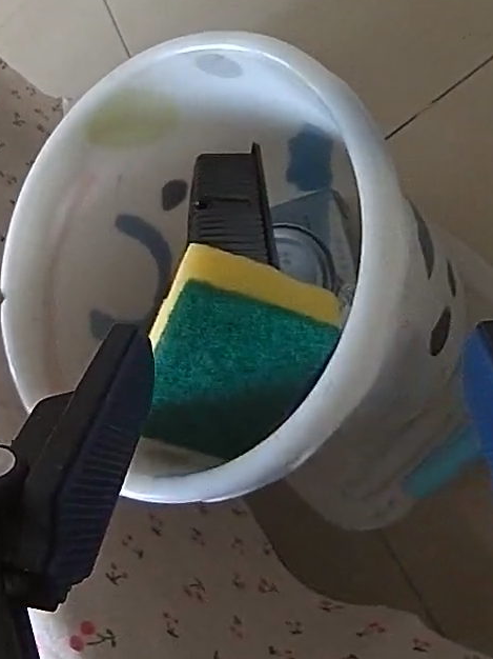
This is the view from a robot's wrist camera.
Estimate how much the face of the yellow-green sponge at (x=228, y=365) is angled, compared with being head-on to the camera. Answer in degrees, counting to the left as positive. 5
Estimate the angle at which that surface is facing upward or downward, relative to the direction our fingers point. down by 6 degrees
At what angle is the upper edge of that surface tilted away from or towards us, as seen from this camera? towards by 38 degrees
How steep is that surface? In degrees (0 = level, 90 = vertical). 50 degrees
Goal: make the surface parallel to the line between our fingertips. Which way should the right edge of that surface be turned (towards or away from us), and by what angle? turn it towards us by 2 degrees
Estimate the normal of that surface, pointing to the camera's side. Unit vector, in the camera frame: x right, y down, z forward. x=-0.05, y=0.57, z=-0.82
